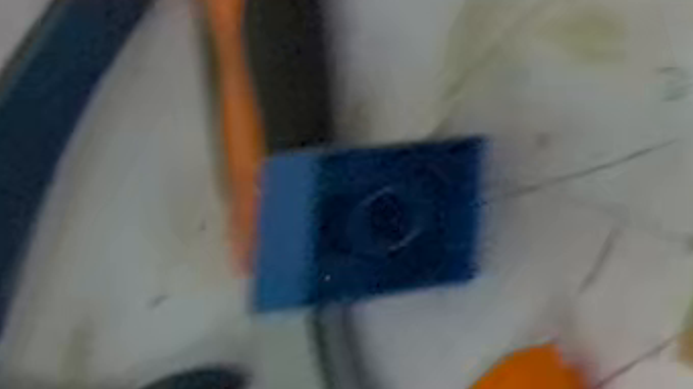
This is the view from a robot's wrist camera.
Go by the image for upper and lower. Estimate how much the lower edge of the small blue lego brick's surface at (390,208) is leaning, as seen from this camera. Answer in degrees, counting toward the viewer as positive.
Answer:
-3
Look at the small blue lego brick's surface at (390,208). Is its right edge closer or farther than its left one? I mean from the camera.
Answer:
Farther
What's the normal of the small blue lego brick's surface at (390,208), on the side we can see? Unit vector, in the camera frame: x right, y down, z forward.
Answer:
x=0.29, y=0.05, z=-0.96
